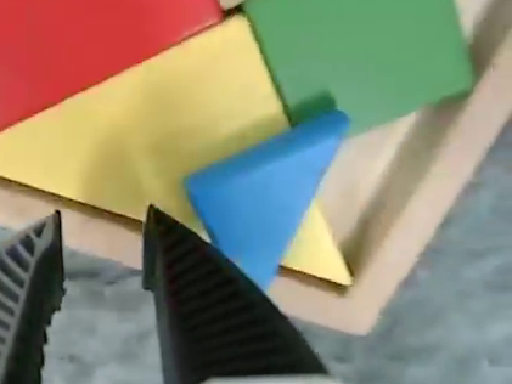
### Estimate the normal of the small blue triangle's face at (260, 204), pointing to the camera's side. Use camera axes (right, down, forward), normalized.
x=0.15, y=0.40, z=-0.90

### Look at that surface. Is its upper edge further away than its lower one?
Nope

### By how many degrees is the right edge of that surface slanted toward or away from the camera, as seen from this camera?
10° away from the camera

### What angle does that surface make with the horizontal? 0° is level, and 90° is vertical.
1°

